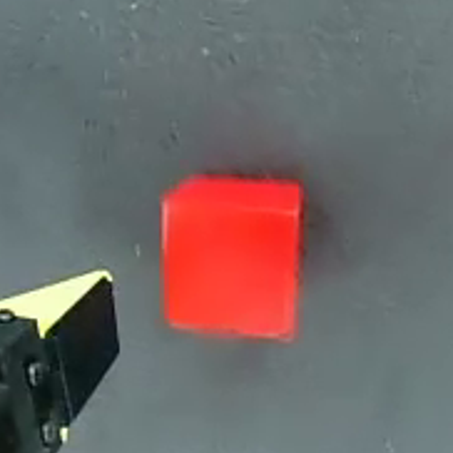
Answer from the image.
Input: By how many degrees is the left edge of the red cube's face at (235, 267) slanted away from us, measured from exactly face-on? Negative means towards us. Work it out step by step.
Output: Normal (right, down, forward): (-0.14, 0.25, -0.96)
Result: 8
